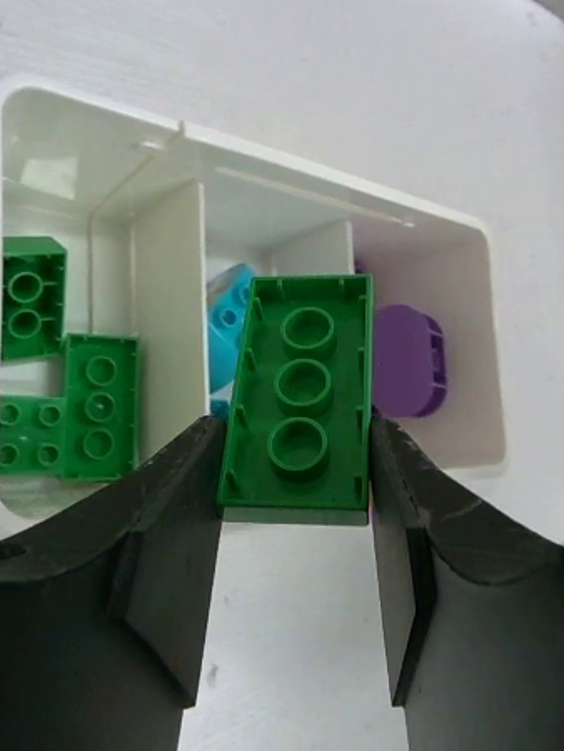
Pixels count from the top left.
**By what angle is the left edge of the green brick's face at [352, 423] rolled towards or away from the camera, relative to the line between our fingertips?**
away by 3 degrees

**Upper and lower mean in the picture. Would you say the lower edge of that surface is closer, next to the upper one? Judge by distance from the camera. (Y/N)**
Y

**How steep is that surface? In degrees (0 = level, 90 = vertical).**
54 degrees

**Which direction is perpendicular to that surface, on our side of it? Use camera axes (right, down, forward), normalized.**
(-0.12, -0.65, -0.75)

